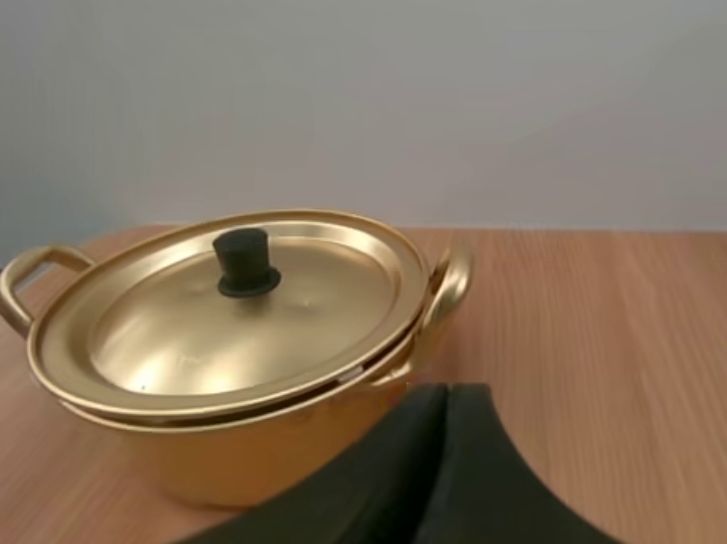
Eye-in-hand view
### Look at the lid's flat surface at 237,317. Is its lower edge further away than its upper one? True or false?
false

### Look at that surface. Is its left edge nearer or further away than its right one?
further away

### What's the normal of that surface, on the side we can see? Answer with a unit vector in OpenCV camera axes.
[-0.13, -0.86, -0.50]

